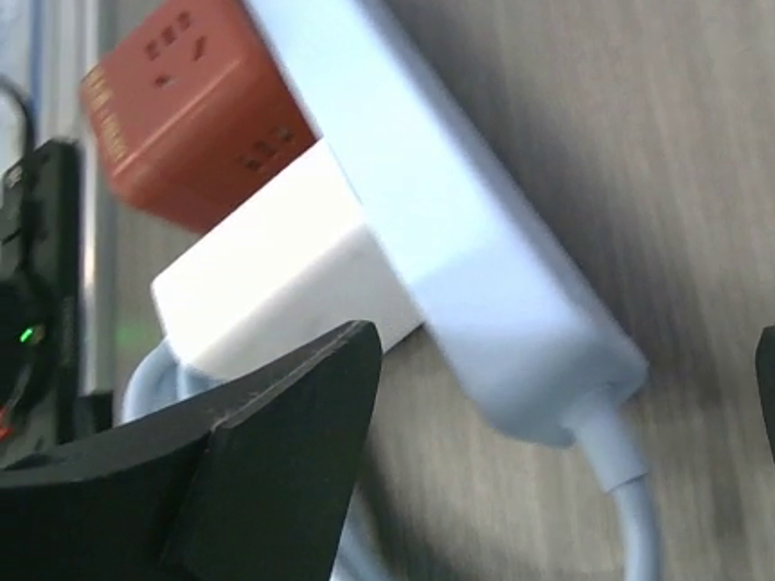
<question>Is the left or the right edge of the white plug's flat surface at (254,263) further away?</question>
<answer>the left edge</answer>
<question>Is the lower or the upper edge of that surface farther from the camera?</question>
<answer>the upper edge</answer>
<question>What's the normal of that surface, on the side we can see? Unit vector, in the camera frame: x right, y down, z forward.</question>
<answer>(-0.53, -0.25, -0.81)</answer>
